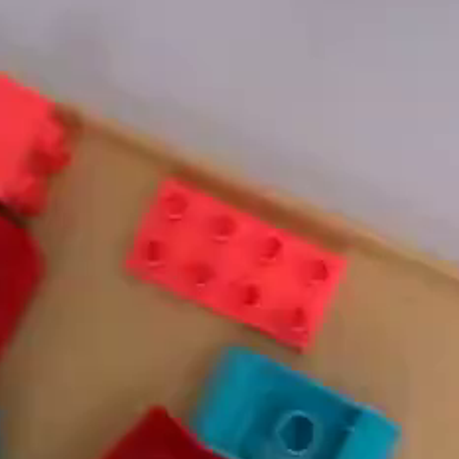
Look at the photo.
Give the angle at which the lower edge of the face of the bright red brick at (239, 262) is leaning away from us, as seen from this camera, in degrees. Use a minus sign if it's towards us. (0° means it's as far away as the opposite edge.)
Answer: -11
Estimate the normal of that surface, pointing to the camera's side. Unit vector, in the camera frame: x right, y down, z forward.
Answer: [-0.01, -0.23, -0.97]
